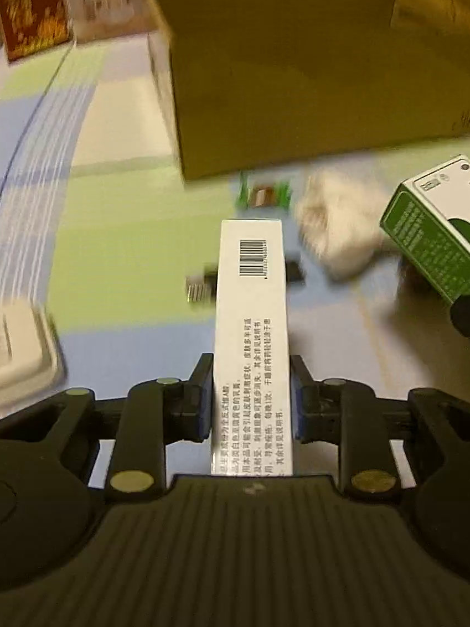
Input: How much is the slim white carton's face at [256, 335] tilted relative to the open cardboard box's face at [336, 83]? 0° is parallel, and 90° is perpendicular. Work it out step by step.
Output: Normal (right, down, forward): x=-0.03, y=-0.52, z=-0.86
Other normal: x=0.29, y=0.84, z=-0.47
Result: 88°.
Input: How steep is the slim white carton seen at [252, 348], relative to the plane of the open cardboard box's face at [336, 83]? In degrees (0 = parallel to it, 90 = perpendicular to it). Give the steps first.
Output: Ends: upper [252, 218]; lower [252, 476]
Axis, lower to upper (right, down, forward): x=0.02, y=-0.86, z=0.51
Other normal: x=0.29, y=0.84, z=-0.47
Result: 72°.
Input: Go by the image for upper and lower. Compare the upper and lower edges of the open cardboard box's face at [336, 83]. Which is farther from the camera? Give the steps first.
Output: Normal (right, down, forward): x=0.29, y=0.84, z=-0.47
Result: Lower.
